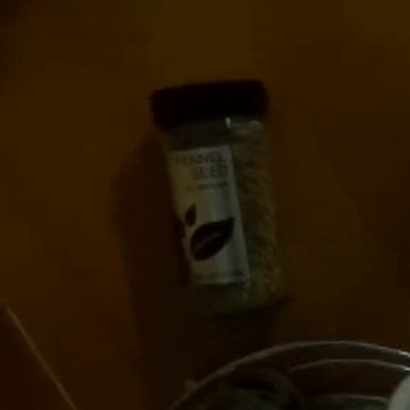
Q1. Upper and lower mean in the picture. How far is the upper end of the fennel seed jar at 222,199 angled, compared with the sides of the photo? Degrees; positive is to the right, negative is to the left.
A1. -9

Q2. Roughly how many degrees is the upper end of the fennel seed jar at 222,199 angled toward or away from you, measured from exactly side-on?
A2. 1 degree away

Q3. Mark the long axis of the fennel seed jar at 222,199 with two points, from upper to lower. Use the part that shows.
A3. 203,82 and 240,311

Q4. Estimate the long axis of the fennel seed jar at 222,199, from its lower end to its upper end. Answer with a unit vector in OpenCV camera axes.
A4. (-0.15, -0.99, 0.01)

